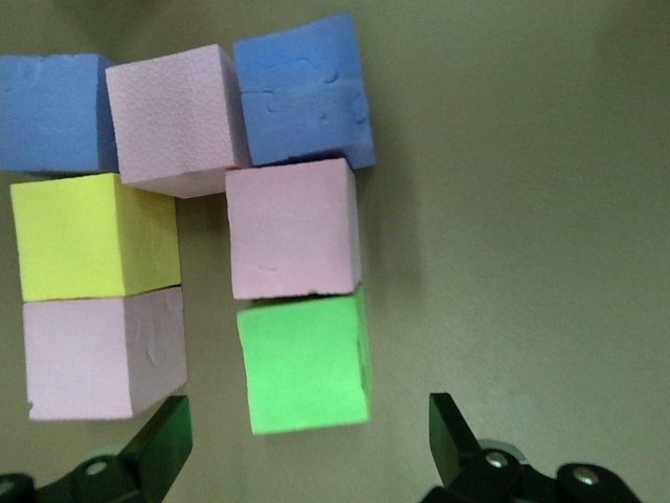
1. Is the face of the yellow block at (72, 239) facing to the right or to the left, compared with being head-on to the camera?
left
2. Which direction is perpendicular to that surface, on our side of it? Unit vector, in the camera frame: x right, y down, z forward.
x=-0.09, y=0.01, z=-1.00
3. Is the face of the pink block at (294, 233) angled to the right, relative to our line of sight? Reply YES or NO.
NO
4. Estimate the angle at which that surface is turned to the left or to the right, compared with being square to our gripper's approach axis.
8 deg left
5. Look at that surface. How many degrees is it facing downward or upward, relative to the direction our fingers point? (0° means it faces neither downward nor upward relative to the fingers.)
6 deg up
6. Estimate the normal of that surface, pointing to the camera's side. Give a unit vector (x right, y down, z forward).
x=-0.13, y=0.01, z=-0.99
